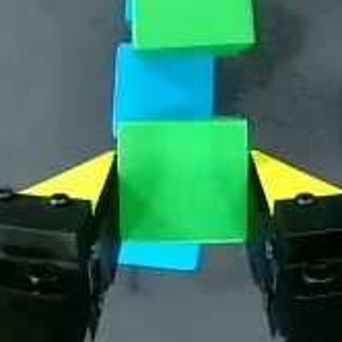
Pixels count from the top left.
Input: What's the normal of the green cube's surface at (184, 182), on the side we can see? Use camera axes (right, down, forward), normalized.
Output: (-0.02, 0.18, -0.98)
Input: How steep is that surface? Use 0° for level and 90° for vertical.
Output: 1°
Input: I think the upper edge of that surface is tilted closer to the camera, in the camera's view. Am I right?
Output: Yes
